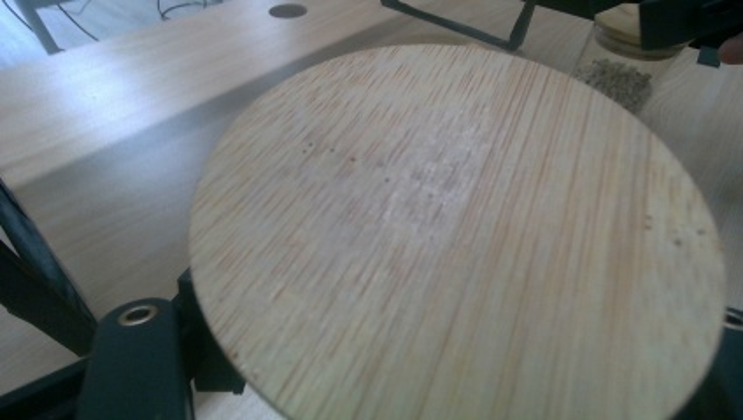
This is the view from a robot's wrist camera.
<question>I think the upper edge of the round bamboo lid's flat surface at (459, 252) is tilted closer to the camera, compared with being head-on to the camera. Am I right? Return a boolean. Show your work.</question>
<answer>Normal (right, down, forward): x=-0.01, y=-0.59, z=-0.81
Result: False</answer>
